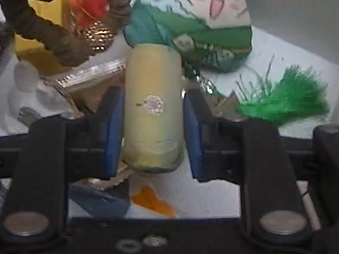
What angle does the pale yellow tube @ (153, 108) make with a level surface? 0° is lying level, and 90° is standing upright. 6 degrees
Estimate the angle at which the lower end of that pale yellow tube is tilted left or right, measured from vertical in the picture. 0 degrees
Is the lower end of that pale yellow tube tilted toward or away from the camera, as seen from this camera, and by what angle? 29 degrees toward the camera
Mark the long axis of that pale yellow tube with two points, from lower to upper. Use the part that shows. (154, 172) and (153, 44)
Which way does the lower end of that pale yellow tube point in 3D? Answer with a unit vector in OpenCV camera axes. [0.02, 0.90, -0.44]
